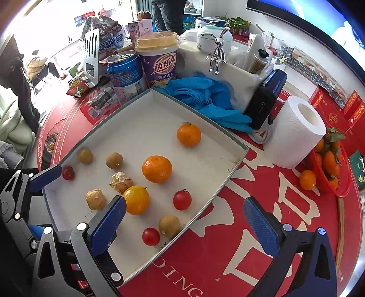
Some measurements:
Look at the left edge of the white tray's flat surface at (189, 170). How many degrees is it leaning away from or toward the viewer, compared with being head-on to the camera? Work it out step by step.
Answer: Normal (right, down, forward): (-0.01, -0.51, -0.86)
Result: Toward by 2 degrees.
